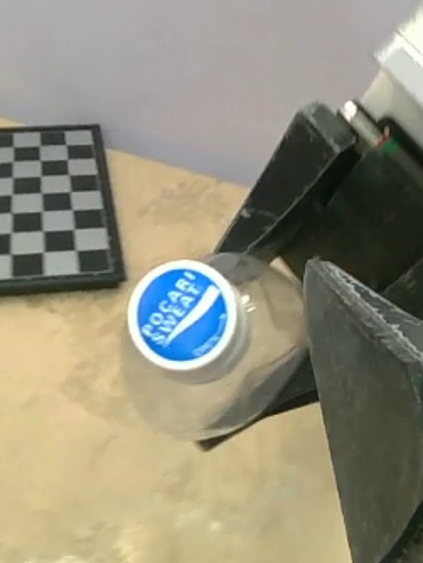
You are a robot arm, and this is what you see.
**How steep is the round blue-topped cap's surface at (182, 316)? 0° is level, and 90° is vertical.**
34 degrees.

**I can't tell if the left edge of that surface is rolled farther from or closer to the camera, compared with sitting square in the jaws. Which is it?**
Farther.

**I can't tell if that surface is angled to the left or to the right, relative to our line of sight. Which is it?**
Left.

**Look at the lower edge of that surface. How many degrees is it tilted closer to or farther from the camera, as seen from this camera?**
8 degrees closer.

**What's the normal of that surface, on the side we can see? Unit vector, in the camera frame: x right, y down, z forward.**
(-0.12, -0.18, -0.98)

